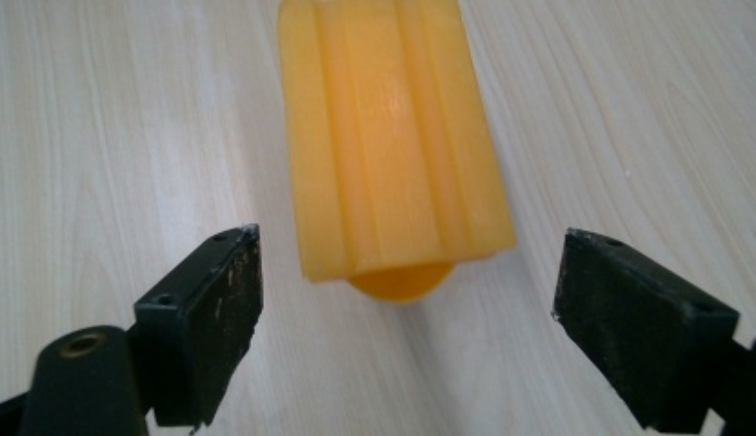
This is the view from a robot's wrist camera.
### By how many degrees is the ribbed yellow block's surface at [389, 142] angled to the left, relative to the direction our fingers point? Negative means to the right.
-2

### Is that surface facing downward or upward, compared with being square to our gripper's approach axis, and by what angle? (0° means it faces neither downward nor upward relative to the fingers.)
upward by 33°

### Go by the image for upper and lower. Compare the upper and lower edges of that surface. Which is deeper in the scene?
the upper edge

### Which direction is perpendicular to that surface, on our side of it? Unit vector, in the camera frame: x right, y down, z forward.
[0.06, -0.26, -0.96]

